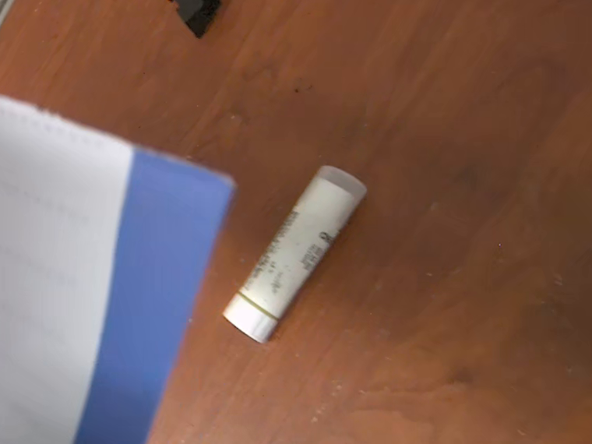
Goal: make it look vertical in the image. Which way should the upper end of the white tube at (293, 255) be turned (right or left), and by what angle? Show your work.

Ends: upper (347, 172); lower (243, 332)
Result: Turn it 33 degrees left

